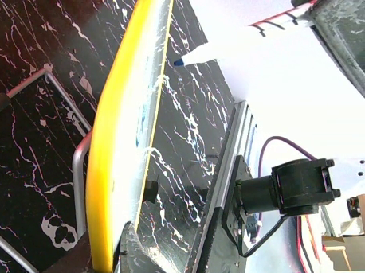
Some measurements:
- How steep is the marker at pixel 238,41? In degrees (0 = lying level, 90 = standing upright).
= 66°
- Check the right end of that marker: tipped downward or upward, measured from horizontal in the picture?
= up
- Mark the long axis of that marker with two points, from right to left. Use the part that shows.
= 317,9 and 174,67
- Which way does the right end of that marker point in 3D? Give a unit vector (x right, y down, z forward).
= (0.95, -0.31, -0.03)
